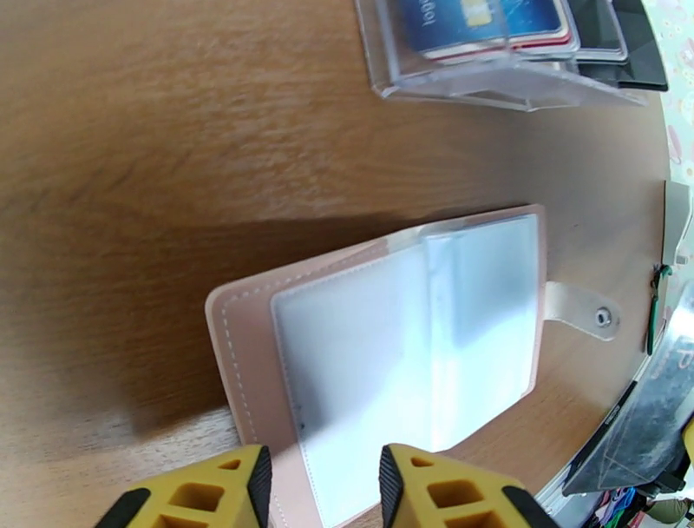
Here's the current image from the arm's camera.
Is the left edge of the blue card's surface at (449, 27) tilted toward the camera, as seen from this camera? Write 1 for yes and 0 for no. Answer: 0
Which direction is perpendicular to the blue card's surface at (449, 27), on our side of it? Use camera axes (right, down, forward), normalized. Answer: x=-0.67, y=0.29, z=-0.68
